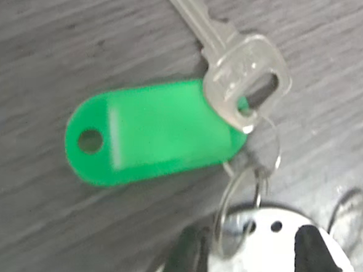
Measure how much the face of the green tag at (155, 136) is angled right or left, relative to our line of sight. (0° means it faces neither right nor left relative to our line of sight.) 2 deg right
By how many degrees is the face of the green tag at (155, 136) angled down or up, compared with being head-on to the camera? 11 deg down
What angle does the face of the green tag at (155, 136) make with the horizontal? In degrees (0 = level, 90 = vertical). 2 deg
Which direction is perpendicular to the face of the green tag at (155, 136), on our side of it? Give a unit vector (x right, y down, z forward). [0.10, 0.20, -0.98]
